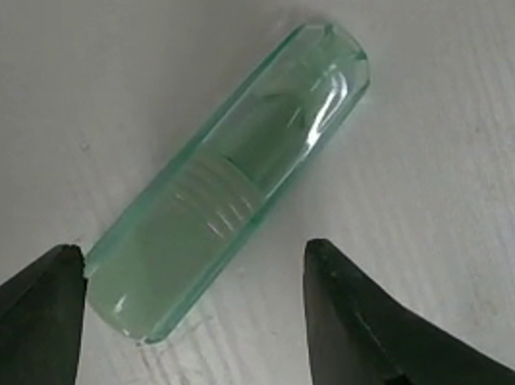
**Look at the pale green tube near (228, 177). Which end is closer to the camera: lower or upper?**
the upper end

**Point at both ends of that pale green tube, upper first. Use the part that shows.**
(350, 35) and (105, 320)

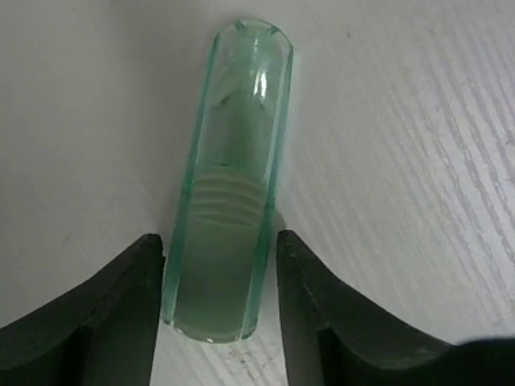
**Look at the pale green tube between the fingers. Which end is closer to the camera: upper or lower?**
the upper end

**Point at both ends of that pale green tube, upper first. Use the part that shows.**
(259, 21) and (205, 340)

